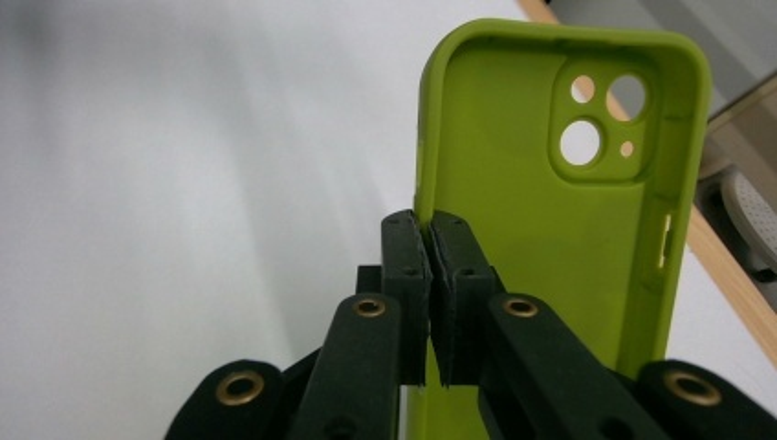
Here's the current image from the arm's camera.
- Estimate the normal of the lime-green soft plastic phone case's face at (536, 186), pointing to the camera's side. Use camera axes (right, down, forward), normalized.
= [0.03, 0.17, -0.99]
